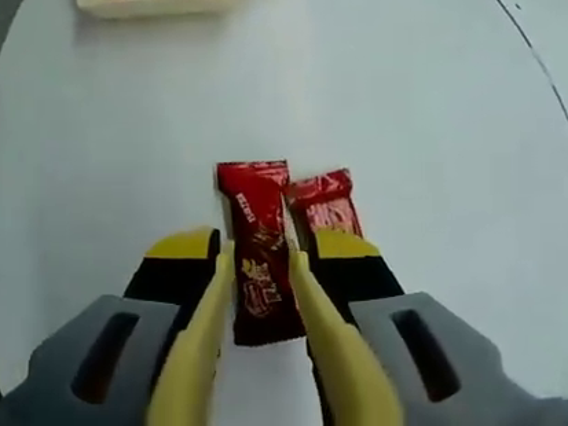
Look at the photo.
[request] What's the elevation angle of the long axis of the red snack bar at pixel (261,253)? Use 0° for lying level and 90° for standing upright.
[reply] 0 degrees
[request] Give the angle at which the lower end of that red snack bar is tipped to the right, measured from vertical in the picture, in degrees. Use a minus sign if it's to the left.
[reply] 6
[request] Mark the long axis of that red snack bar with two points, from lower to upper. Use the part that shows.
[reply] (271,344) and (252,160)
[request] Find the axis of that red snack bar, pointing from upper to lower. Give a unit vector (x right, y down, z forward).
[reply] [0.12, 0.98, -0.13]
